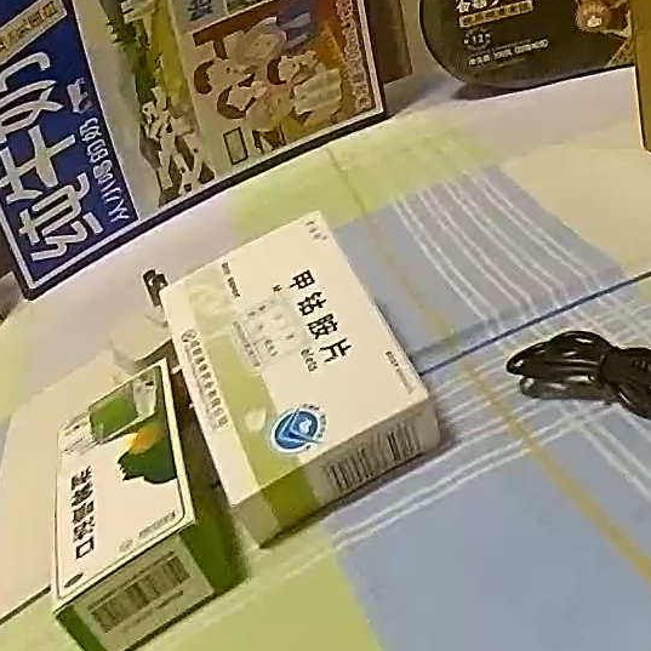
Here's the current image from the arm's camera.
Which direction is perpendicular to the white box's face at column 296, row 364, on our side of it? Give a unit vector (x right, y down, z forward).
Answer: [-0.24, -0.69, -0.68]
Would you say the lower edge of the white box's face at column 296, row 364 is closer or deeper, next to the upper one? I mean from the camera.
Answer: closer
